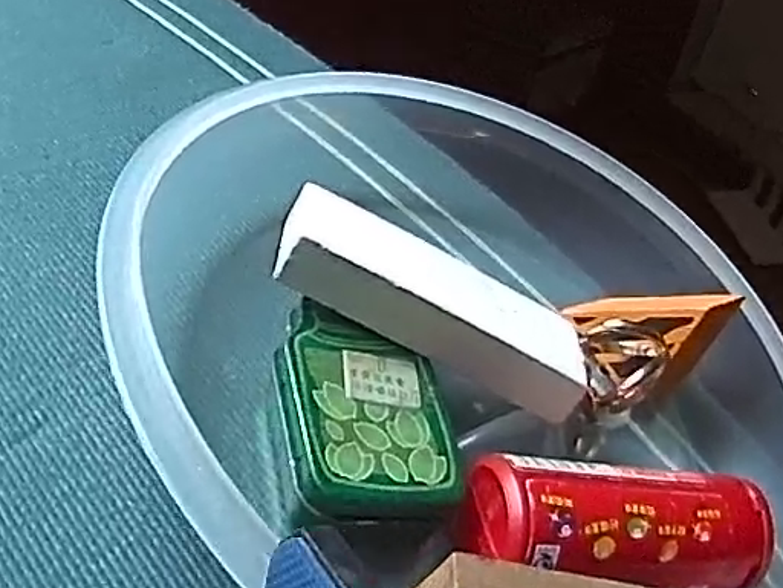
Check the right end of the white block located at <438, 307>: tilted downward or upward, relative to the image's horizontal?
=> downward
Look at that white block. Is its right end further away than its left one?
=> yes
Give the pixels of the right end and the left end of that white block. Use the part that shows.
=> <588, 394> and <283, 224>
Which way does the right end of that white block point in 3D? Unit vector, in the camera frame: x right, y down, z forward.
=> x=0.86, y=0.44, z=0.24
